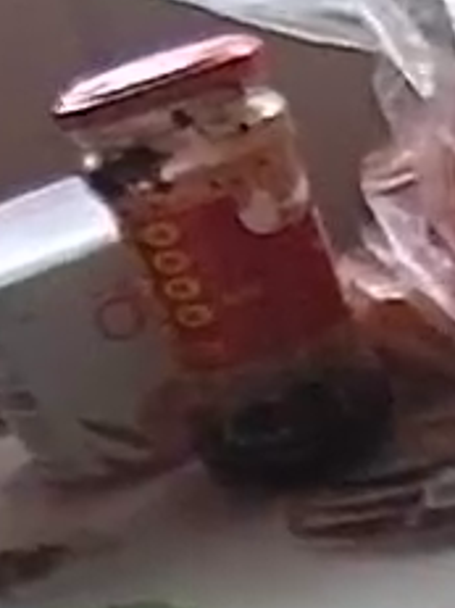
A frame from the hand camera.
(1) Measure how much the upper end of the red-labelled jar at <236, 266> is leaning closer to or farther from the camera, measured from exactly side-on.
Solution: closer by 15 deg
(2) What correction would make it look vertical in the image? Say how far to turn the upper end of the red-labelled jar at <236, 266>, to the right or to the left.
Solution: turn it right by 18 deg
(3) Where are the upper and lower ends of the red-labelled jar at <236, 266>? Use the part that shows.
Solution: <161, 53> and <304, 483>
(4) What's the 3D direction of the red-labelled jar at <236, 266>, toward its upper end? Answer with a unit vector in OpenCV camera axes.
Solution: [-0.28, -0.92, -0.28]
